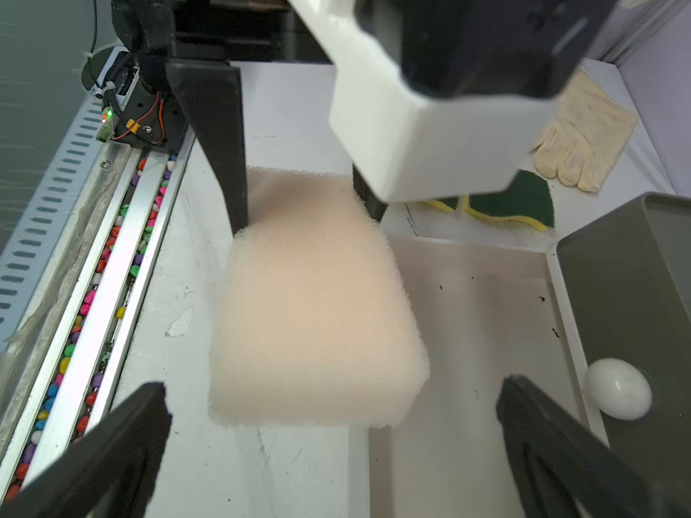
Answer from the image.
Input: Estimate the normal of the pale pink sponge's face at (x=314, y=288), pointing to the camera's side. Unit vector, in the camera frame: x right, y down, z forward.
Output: x=0.18, y=-0.68, z=-0.71
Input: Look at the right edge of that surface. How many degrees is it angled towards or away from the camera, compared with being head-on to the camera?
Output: 9° away from the camera
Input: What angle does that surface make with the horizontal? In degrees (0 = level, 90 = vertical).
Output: 22°
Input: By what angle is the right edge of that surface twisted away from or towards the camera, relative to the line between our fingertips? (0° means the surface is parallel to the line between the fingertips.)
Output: 9° away from the camera
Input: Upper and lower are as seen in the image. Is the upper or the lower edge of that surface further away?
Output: the upper edge
